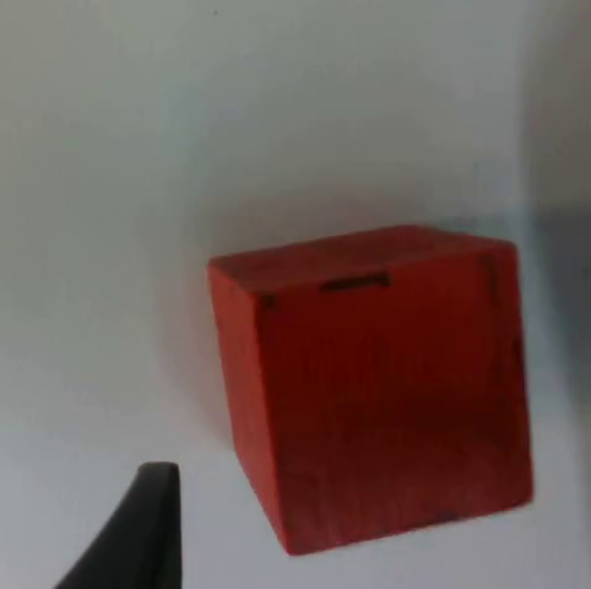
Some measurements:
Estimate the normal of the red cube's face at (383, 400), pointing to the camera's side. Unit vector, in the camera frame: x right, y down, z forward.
x=0.25, y=0.13, z=-0.96
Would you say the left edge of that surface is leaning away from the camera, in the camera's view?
No.
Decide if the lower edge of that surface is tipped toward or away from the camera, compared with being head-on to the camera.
Away from the camera.
